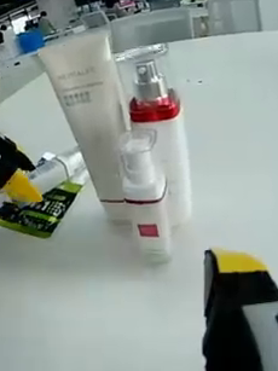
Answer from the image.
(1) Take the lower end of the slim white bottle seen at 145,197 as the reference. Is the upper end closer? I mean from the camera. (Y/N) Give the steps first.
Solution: Ends: upper 131,130; lower 157,263
Axis, lower to upper (right, down, forward): x=-0.18, y=-0.83, z=-0.52
Result: Y
